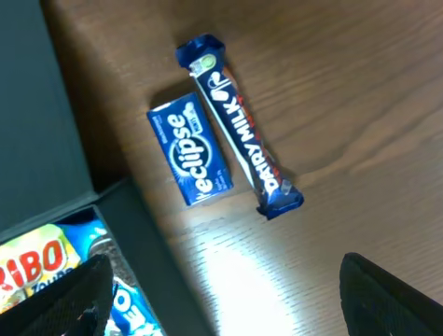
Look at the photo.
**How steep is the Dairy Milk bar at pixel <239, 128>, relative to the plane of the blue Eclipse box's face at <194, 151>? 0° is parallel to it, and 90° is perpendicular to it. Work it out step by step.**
Ends: upper <193, 38>; lower <283, 214>
Axis, lower to upper (right, down, forward): (-0.47, -0.87, -0.15)
Other normal: (0.06, 0.18, -0.98)
Result: 2 deg.

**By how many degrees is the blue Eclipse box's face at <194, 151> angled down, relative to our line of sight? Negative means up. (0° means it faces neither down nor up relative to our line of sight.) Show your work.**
Normal (right, down, forward): (0.06, 0.18, -0.98)
Result: 7

